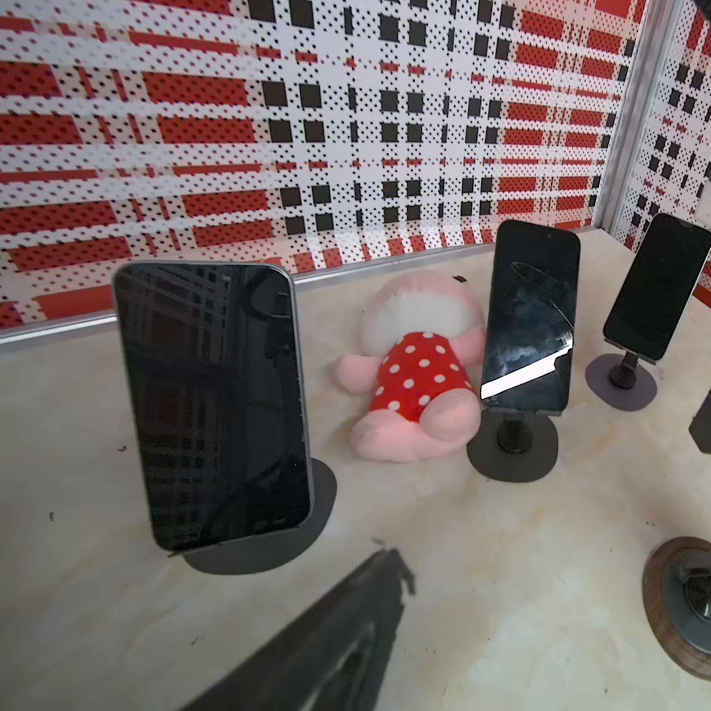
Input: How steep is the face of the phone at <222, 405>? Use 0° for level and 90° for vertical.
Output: 59 degrees.
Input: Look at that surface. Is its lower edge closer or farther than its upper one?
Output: Farther.
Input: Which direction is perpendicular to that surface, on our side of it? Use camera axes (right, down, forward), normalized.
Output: (-0.03, 0.20, -0.98)
